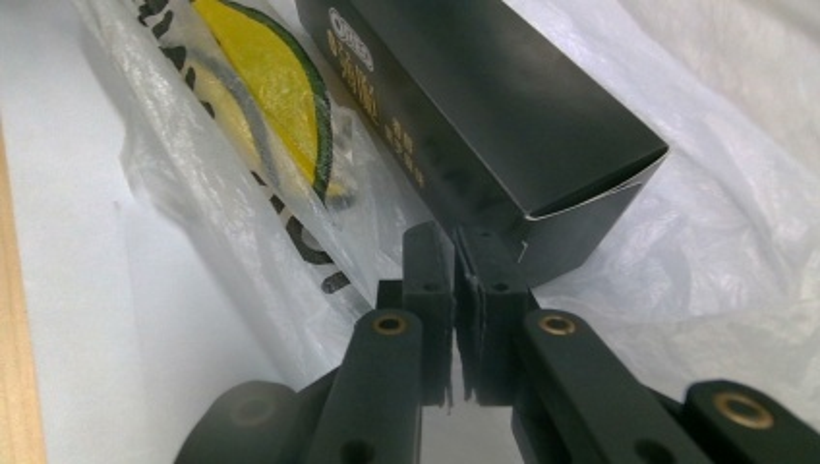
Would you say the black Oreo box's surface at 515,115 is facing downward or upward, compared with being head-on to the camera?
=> up
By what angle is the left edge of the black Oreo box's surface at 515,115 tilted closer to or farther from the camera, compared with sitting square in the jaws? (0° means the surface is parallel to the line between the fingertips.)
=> farther by 3 deg
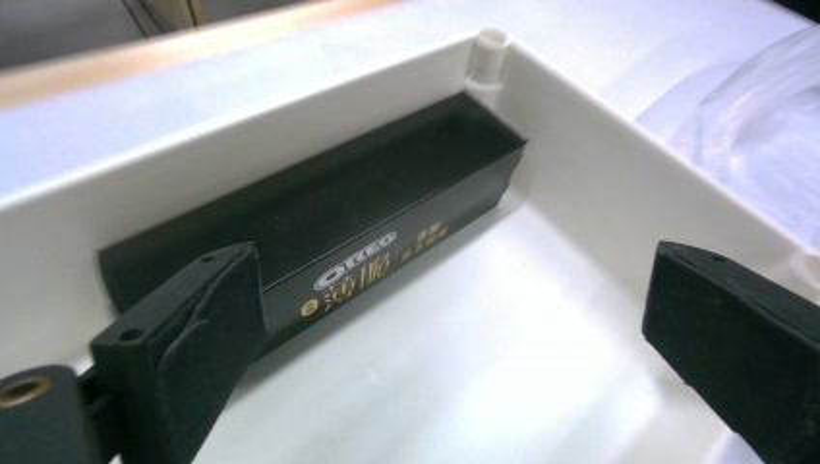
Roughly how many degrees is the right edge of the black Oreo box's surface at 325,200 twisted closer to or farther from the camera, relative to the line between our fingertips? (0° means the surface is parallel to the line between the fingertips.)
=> farther by 6 deg
